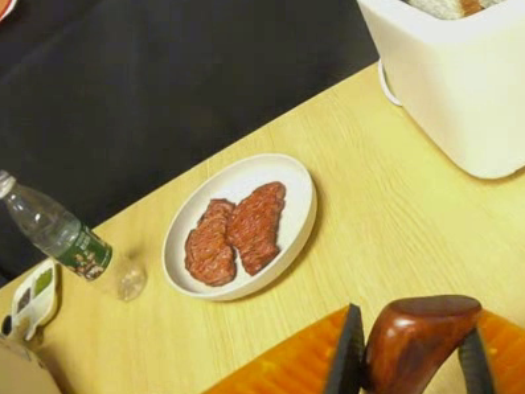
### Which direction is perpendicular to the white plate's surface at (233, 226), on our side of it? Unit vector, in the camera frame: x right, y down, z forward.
[-0.55, -0.60, -0.59]

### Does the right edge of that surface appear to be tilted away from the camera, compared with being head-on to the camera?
No

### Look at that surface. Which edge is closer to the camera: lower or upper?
Lower

